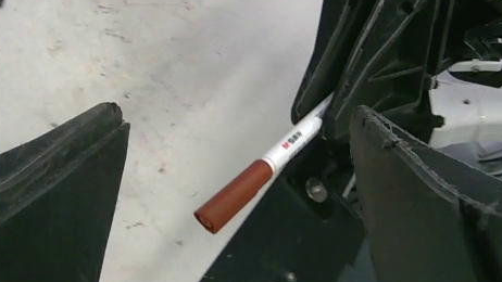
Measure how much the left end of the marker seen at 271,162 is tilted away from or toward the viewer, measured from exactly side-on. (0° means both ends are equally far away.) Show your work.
Ends: left 203,227; right 337,100
Axis, right to left (right, down, forward): x=-0.57, y=0.47, z=-0.67
Result: Toward the viewer by 44°.

